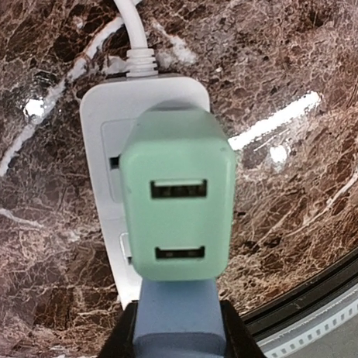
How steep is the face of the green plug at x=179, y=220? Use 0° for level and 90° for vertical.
6 degrees.
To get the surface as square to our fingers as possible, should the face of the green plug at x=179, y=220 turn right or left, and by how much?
Turn it left by 1 degree.
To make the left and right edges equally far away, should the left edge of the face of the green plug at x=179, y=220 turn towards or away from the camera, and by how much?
Turn it away from the camera by 2 degrees.
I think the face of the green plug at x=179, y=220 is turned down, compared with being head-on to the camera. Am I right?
Yes.
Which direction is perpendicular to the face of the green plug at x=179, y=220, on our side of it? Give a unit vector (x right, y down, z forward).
[0.03, 0.41, -0.91]
